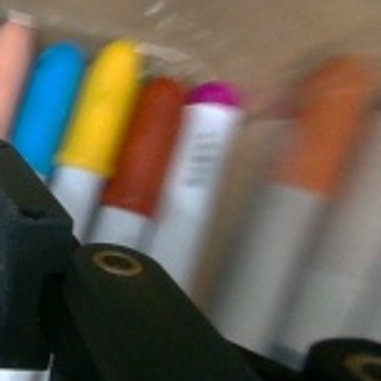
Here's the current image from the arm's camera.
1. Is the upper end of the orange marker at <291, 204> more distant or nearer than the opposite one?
More distant
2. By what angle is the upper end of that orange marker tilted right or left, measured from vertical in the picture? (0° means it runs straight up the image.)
24 deg right
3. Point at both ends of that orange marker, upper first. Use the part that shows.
<356, 56> and <231, 339>
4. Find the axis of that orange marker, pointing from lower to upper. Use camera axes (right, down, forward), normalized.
(0.36, -0.92, 0.19)
